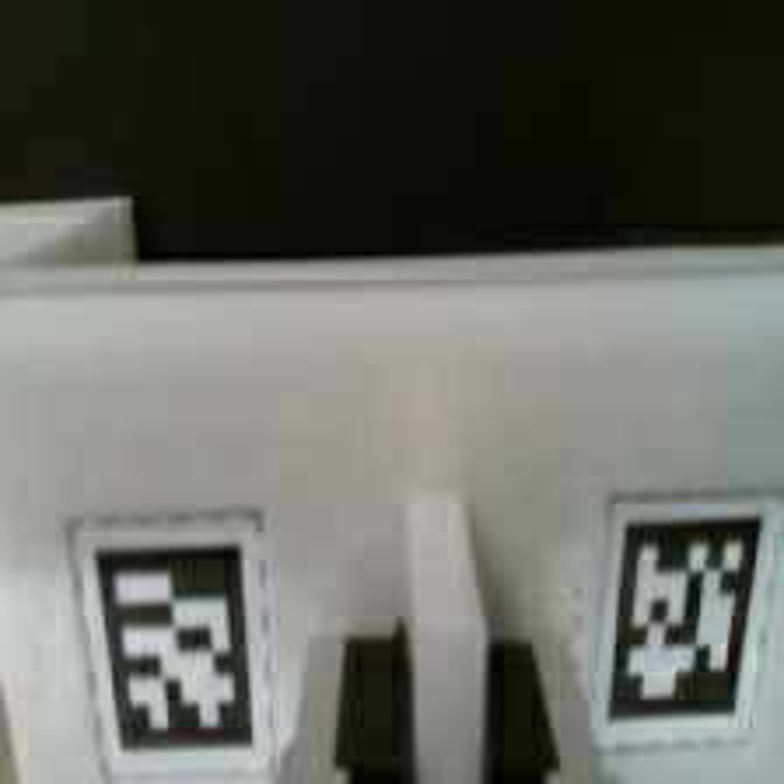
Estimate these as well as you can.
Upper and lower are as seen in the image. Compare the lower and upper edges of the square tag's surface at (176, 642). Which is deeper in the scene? lower
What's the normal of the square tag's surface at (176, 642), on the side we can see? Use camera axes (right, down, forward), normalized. (0.01, 0.35, -0.94)
